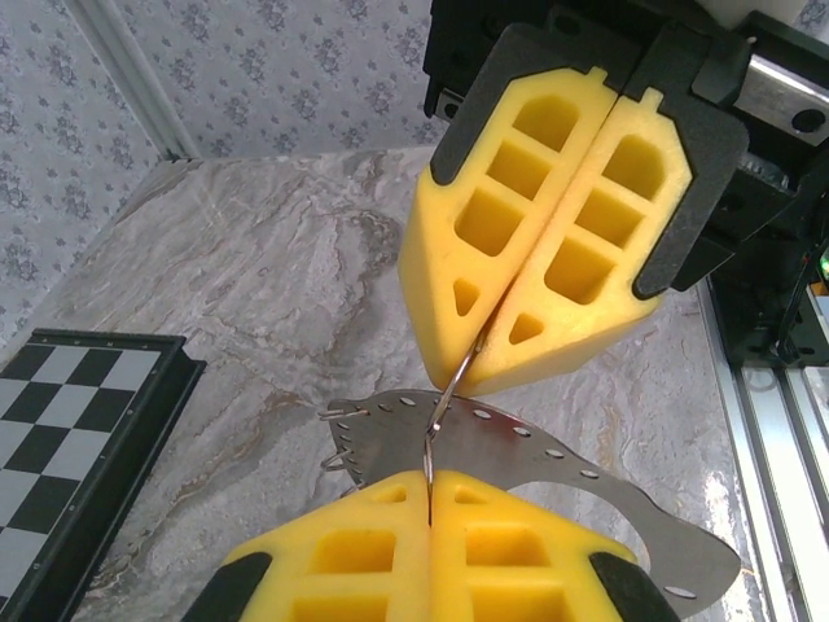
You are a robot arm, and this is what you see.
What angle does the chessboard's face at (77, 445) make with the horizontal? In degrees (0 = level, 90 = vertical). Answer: 0 degrees.
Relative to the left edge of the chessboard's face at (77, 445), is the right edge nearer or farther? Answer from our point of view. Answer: Nearer.
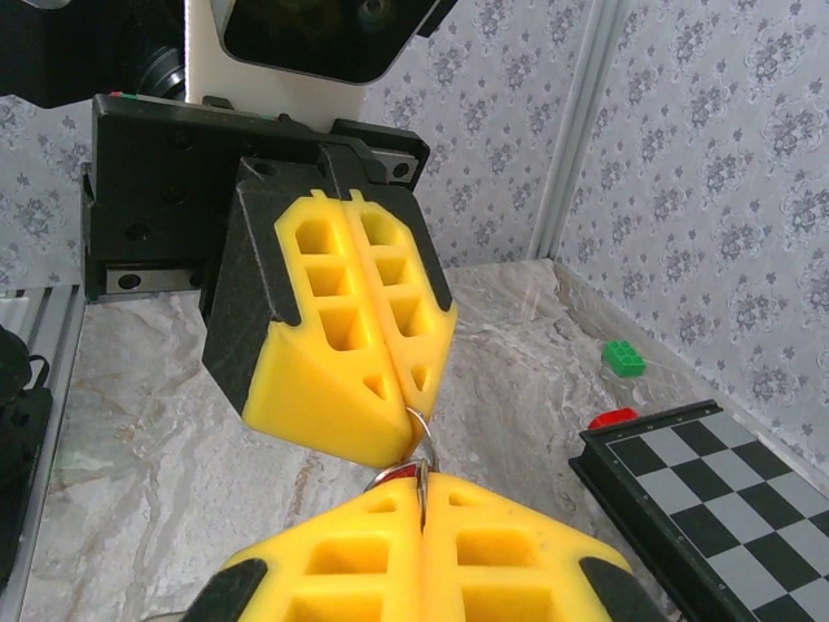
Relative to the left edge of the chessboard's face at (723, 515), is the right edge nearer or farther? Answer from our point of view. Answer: Farther.
